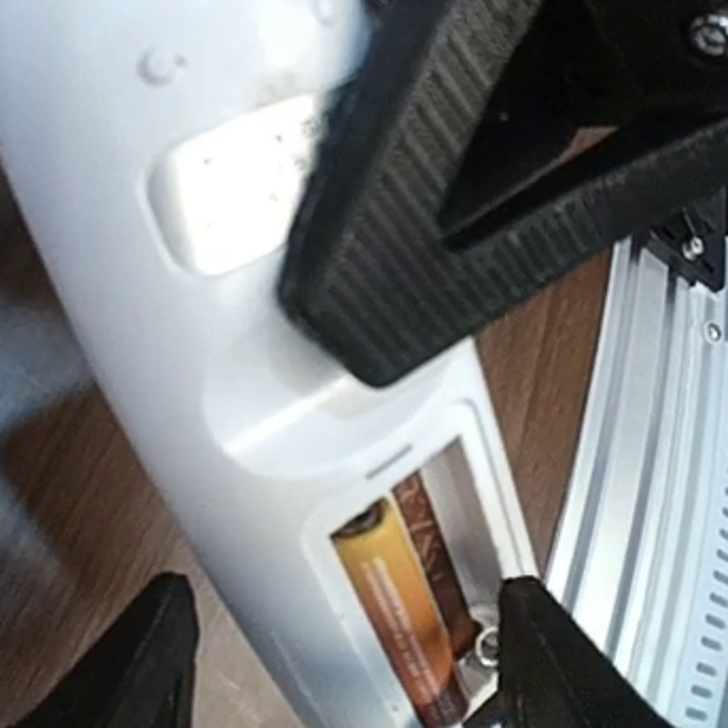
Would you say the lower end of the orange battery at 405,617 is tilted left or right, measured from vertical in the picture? right
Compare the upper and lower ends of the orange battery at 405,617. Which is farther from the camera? lower
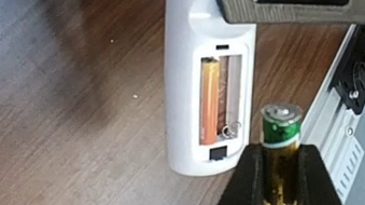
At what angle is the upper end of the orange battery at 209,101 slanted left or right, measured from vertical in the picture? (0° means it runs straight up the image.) right by 2°
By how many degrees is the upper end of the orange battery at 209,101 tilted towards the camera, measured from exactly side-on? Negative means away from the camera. 23
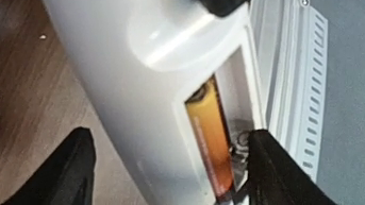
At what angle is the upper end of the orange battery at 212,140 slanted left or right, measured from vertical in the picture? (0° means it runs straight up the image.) left by 13°
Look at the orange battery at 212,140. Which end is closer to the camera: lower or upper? upper
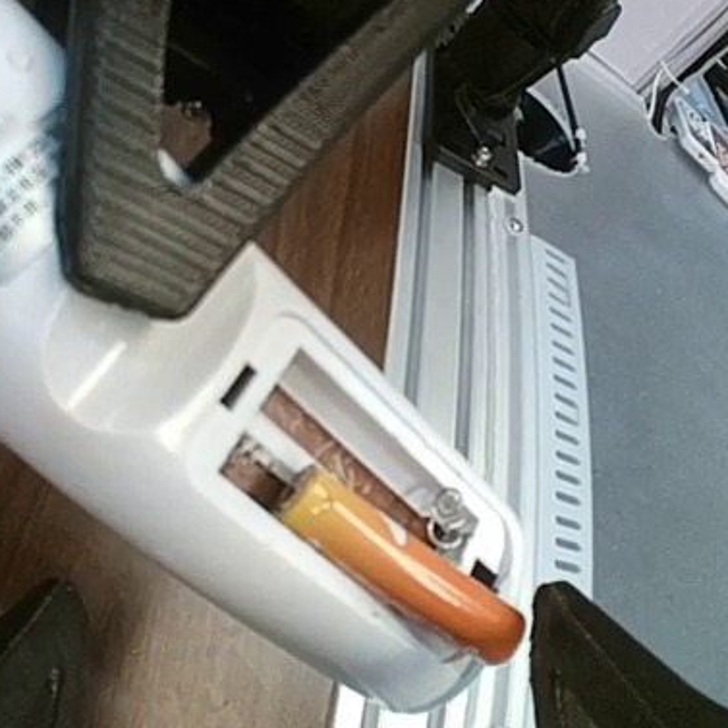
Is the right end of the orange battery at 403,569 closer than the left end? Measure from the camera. no
